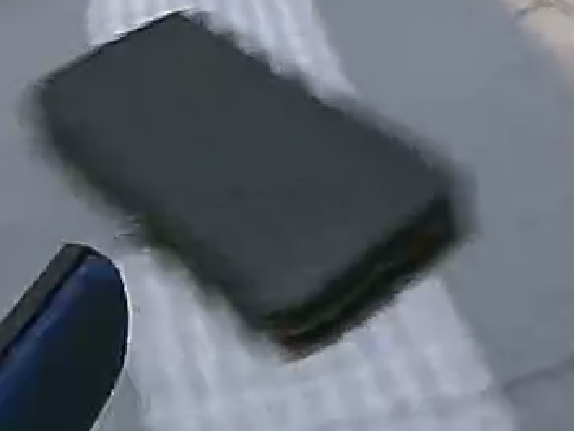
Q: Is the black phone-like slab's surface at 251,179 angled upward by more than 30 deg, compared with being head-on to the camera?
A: Yes
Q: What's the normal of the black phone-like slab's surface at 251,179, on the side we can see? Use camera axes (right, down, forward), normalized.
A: [-0.15, -0.69, -0.71]
